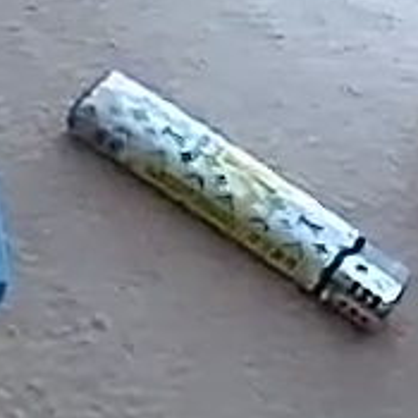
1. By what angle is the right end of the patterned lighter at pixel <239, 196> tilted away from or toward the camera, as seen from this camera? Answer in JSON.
{"direction": "toward", "degrees": 3}
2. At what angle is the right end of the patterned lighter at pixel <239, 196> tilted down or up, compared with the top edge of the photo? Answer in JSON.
{"direction": "down", "degrees": 35}
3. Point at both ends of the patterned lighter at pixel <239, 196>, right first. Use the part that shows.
<393, 306> and <82, 90>
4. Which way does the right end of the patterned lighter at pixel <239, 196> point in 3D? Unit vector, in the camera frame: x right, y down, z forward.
(0.82, 0.57, -0.07)
